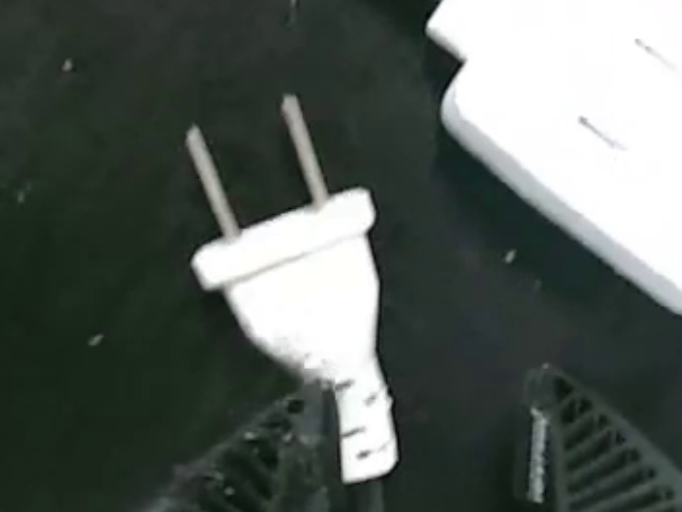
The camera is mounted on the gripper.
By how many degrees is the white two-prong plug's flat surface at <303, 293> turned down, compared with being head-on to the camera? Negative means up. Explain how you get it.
Normal (right, down, forward): [0.00, 0.14, -0.99]
Result: 11
